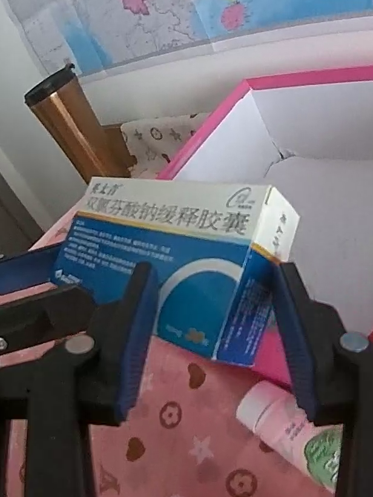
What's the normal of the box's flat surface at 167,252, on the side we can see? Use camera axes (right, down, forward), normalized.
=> [-0.61, -0.26, -0.75]
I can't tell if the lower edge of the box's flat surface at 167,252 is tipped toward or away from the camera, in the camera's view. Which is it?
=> Toward.
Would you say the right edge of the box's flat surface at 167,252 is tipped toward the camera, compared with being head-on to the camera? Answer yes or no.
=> Yes.
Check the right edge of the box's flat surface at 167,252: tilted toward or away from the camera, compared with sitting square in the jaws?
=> Toward.
